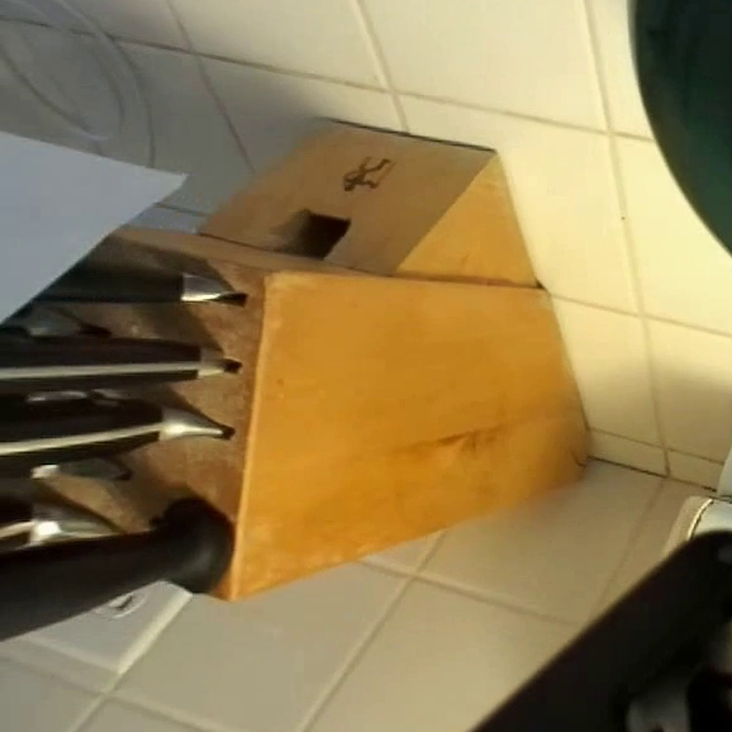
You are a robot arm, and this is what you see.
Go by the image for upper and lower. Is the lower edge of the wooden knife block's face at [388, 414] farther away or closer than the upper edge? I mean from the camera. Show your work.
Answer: Normal (right, down, forward): x=0.76, y=0.25, z=-0.60
Result: farther away
